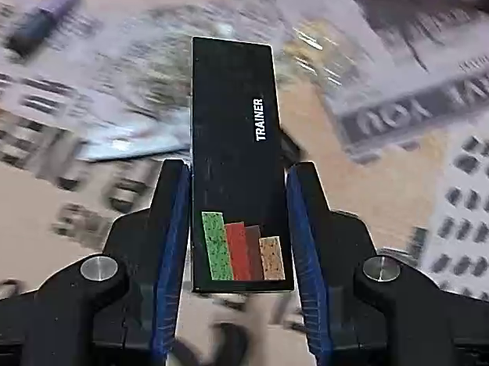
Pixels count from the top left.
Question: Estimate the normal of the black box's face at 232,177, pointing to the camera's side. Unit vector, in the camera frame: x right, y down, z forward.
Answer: x=0.19, y=-0.33, z=-0.92

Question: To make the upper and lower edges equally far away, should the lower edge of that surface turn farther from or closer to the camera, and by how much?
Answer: turn it farther from the camera by 20°

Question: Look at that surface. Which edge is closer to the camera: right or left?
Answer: left

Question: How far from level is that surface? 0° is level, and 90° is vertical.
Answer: 25°

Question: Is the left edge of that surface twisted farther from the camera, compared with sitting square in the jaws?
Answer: no

